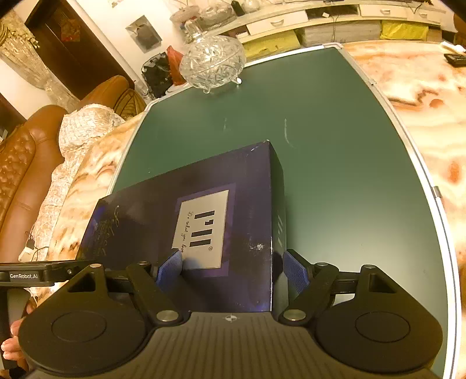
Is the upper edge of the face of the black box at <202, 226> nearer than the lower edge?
No

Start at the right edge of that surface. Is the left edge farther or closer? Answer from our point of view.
Farther

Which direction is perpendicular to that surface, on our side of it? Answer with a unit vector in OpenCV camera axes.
(-0.42, -0.55, -0.73)

